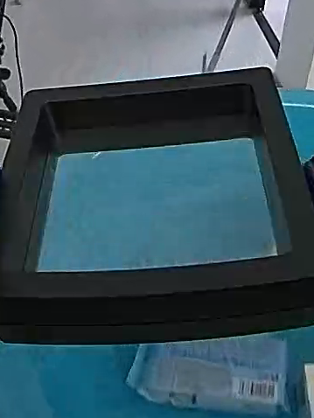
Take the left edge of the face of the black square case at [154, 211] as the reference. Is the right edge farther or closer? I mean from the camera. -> Closer.
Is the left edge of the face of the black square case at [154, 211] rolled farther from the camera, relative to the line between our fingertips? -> Yes.
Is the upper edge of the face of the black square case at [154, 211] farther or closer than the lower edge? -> Farther.
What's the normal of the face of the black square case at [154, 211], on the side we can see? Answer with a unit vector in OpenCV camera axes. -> [-0.14, -0.73, -0.66]
